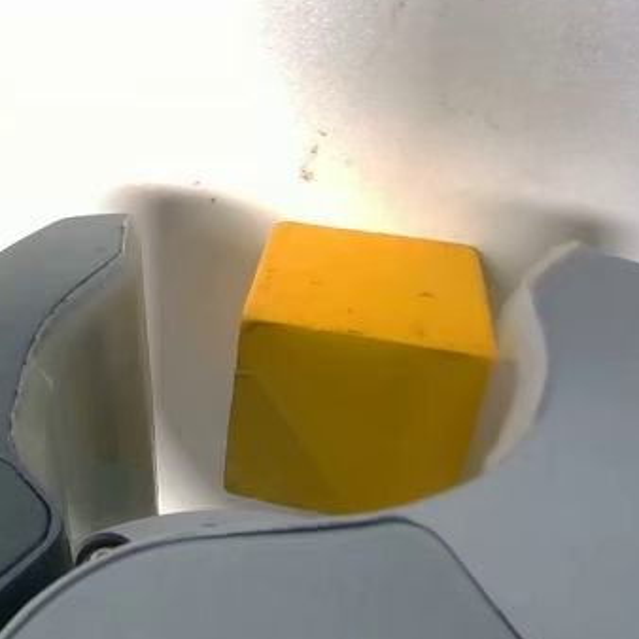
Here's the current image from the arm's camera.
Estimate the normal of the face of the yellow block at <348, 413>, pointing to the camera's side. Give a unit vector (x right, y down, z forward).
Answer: (-0.10, 0.41, -0.91)
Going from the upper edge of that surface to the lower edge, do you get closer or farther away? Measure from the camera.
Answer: farther away
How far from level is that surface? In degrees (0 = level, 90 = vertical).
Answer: 6 degrees
